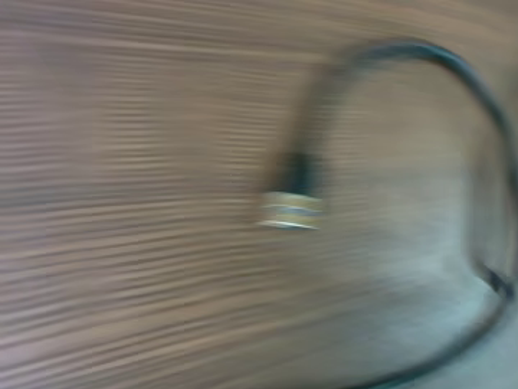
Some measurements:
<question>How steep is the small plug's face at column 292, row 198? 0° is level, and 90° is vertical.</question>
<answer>0°.</answer>
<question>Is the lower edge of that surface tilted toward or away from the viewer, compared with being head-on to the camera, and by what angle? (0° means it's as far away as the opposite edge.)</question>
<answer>Toward by 13°.</answer>
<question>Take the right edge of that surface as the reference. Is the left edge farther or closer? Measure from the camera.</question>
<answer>Closer.</answer>
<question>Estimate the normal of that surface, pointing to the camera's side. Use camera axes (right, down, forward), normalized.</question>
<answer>(0.30, -0.21, -0.93)</answer>
